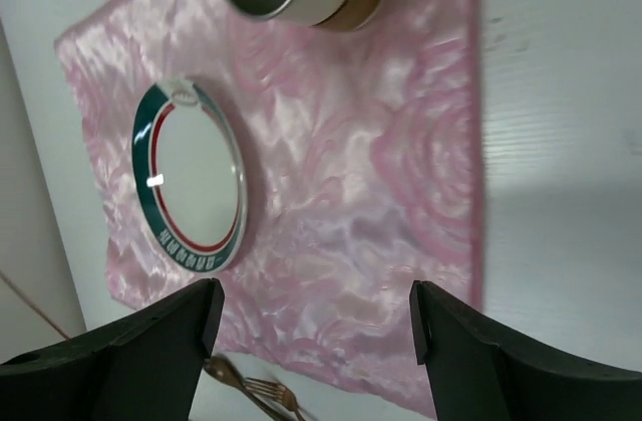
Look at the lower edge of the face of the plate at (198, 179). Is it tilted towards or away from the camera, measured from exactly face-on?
away
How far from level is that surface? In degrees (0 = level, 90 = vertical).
2 deg
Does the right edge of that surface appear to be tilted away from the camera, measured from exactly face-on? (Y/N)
N
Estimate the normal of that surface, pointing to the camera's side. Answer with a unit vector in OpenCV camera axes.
[-0.62, 0.17, -0.76]
